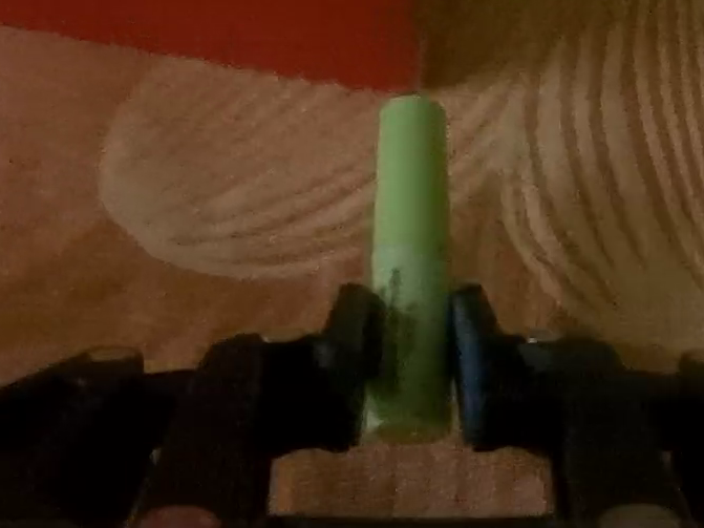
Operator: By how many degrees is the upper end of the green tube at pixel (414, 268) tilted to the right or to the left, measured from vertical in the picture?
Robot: 1 deg to the left
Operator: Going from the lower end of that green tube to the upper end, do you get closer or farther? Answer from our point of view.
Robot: farther
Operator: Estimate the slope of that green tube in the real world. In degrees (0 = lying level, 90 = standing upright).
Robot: 8 deg
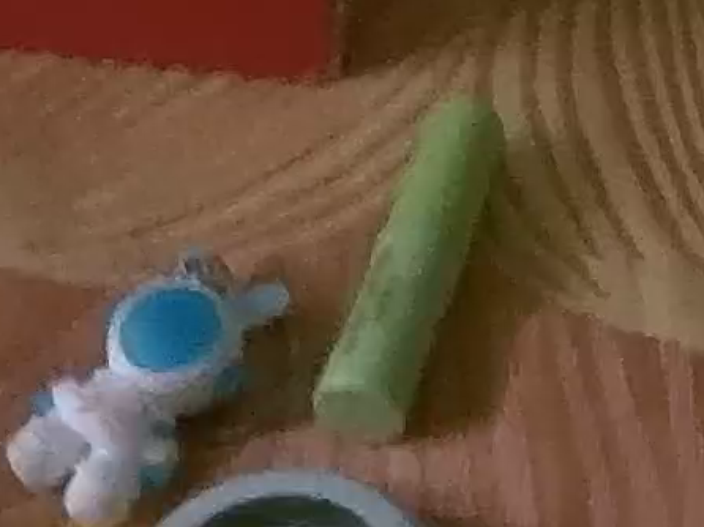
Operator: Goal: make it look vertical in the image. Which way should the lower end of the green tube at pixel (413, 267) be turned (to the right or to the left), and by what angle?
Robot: turn it 21 deg to the right
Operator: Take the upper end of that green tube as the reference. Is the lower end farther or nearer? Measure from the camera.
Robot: nearer
